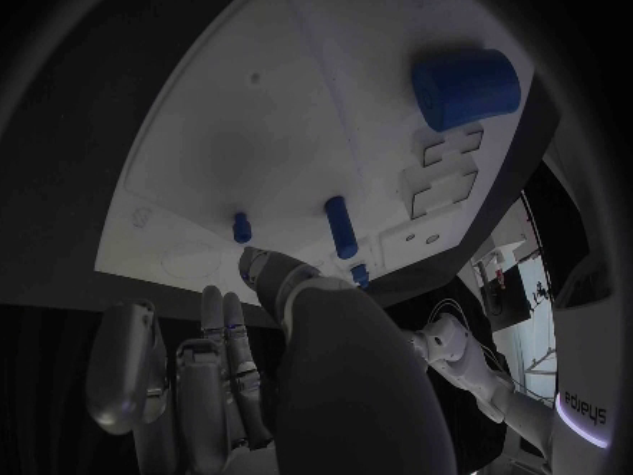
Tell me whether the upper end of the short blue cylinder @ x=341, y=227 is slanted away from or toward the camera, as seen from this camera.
away from the camera

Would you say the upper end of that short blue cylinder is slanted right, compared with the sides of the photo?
no

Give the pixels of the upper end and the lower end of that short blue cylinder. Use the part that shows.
x=332, y=198 and x=350, y=257

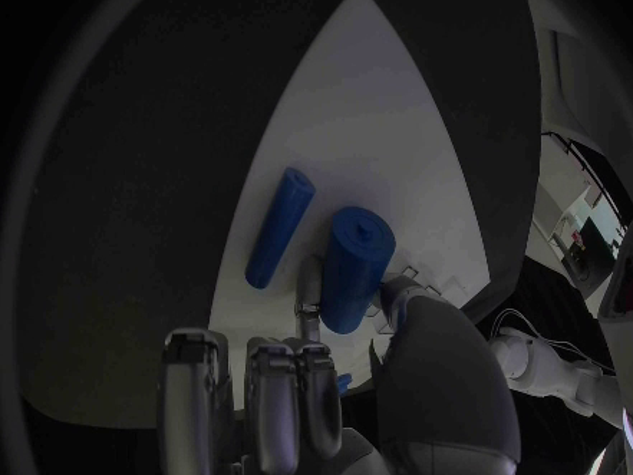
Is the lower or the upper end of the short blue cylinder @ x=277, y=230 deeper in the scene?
the lower end

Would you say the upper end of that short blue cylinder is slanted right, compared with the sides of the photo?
yes

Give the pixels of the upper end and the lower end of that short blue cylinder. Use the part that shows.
x=303, y=175 and x=254, y=286

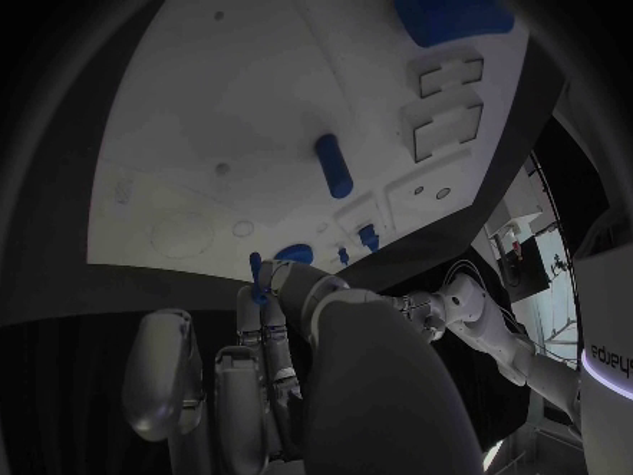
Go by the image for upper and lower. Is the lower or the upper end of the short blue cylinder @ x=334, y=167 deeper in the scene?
the upper end

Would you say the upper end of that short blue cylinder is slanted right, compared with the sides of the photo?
no

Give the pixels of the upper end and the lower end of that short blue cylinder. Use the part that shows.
x=322, y=136 and x=344, y=197

